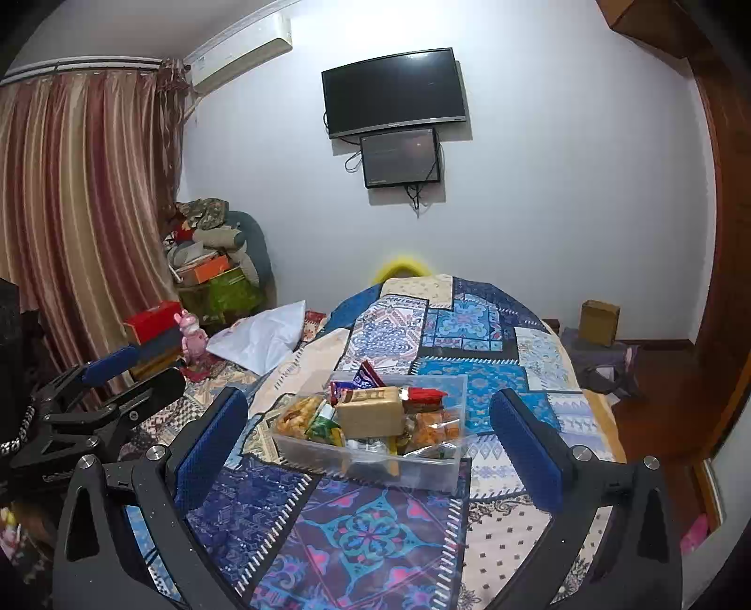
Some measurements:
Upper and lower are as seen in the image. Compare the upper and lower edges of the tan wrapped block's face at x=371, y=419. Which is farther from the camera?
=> The lower edge
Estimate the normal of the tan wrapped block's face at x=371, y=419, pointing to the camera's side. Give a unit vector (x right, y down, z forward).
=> [-0.07, 0.30, -0.95]
